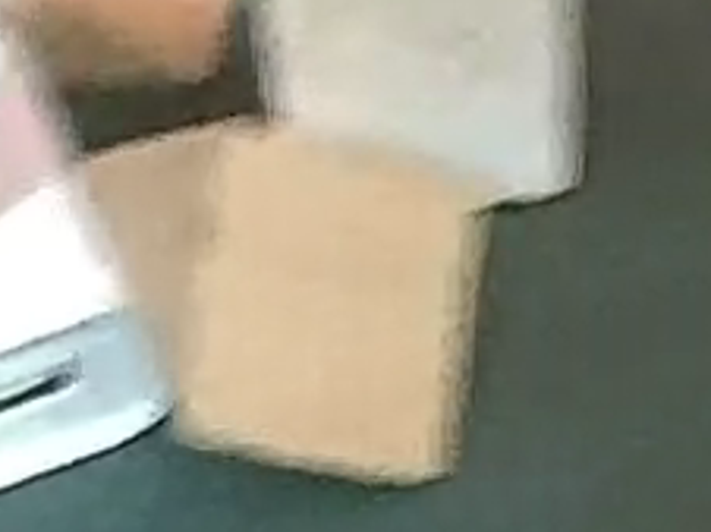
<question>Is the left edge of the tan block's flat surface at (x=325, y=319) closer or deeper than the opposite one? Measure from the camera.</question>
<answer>Closer.</answer>
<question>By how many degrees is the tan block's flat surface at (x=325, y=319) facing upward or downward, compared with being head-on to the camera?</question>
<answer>8° up.</answer>
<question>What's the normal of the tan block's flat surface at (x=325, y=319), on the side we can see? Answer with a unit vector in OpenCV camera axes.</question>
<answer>[0.49, -0.15, -0.86]</answer>
